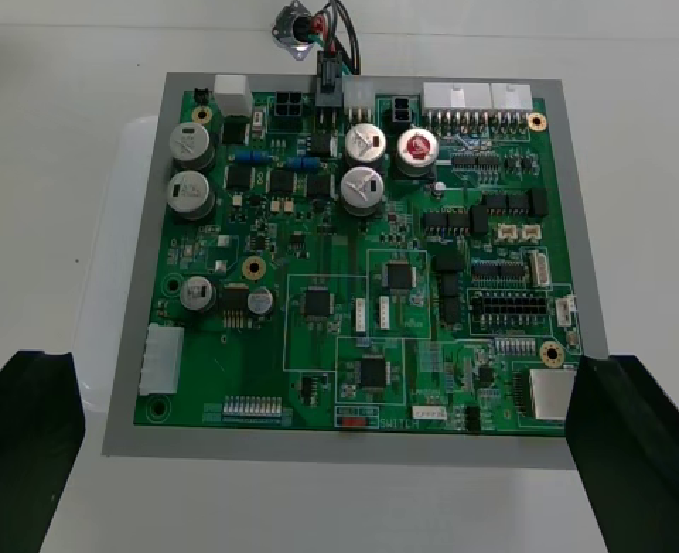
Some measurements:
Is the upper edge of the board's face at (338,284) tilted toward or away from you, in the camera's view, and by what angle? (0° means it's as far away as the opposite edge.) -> 7° away.
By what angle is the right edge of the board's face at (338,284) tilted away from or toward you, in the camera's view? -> 0°.
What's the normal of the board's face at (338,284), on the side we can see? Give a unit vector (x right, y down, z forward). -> [0.00, -0.14, -0.99]
